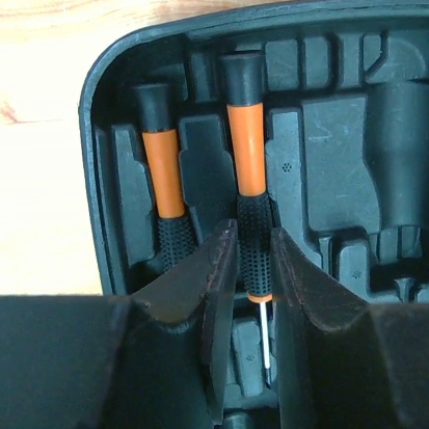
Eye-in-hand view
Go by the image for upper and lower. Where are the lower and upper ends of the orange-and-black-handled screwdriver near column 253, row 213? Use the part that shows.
column 266, row 383 and column 241, row 51
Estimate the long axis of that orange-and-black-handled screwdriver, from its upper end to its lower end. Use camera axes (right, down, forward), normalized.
(0.11, 0.88, 0.46)
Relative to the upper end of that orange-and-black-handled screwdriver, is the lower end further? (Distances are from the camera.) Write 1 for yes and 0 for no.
1
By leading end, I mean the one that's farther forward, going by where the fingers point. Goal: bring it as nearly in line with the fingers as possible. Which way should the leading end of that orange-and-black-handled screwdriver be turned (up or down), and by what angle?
turn it 64° down
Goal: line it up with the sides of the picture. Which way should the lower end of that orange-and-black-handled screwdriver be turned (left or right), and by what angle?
turn it 4° left
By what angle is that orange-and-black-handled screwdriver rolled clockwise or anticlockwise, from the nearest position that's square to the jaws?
5° anticlockwise
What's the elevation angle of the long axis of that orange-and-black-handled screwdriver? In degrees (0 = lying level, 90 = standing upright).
5°
